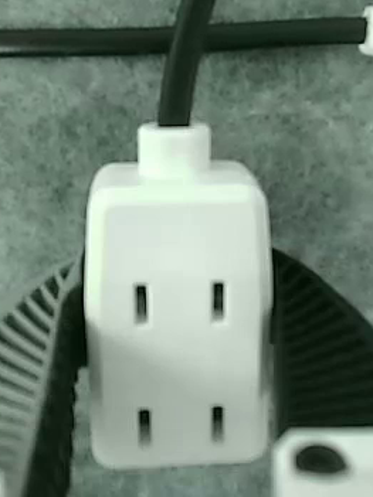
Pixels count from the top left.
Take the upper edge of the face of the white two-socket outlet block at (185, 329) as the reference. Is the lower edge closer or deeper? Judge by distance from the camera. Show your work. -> Normal (right, down, forward): (0.04, 0.28, -0.96)
Result: deeper
